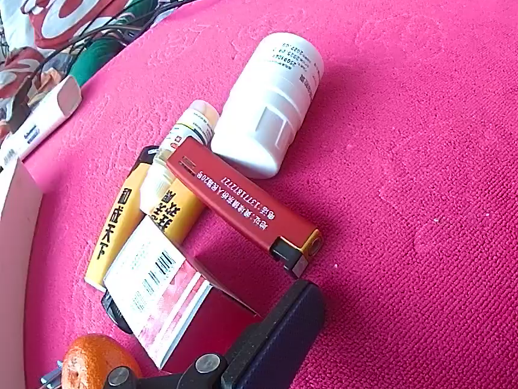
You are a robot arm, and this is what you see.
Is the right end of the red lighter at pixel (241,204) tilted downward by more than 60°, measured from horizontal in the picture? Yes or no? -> no
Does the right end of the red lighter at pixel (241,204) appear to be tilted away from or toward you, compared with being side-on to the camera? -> toward me
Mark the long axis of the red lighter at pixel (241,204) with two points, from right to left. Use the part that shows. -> (312,258) and (176,145)
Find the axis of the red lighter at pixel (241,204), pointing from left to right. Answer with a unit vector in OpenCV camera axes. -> (0.67, 0.48, -0.57)
